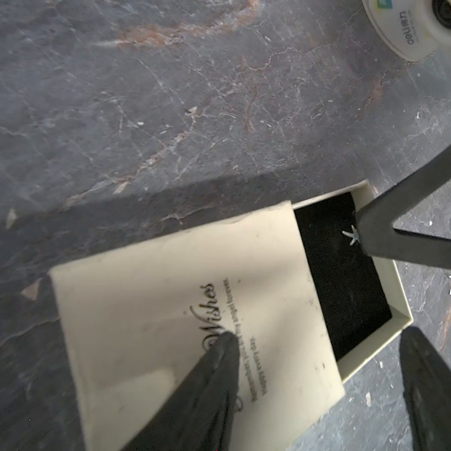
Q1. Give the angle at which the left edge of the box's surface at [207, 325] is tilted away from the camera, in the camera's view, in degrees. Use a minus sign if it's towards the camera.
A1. -15

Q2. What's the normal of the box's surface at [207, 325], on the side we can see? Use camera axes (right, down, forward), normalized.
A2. x=0.30, y=-0.15, z=-0.94

